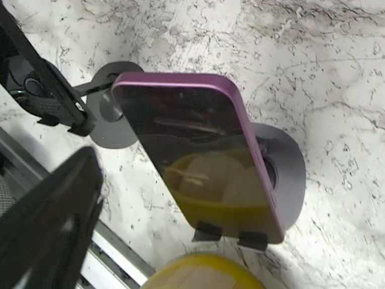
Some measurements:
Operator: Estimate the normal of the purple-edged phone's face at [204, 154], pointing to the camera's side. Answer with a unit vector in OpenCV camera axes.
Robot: x=-0.30, y=0.80, z=-0.52
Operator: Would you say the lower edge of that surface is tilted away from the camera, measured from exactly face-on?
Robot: yes
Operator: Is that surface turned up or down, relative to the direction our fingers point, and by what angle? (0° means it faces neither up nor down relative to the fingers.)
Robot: down by 4 deg
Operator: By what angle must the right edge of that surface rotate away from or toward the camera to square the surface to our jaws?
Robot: turn it away from the camera by 8 deg
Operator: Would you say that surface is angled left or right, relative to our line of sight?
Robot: left
